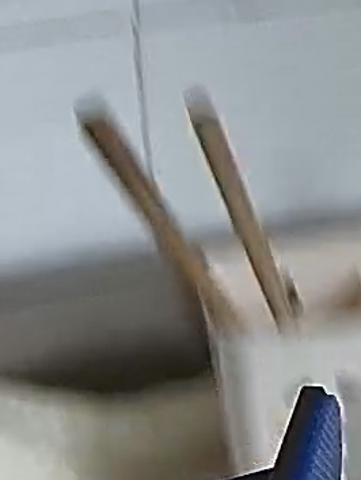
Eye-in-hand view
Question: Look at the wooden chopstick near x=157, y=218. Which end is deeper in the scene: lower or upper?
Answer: lower

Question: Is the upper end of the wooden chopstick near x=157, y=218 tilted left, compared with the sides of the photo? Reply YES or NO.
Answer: YES

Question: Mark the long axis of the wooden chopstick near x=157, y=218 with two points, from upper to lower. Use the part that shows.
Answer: x=85, y=103 and x=234, y=330

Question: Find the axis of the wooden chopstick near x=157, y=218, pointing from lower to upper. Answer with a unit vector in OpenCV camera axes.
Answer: (-0.45, -0.68, -0.58)

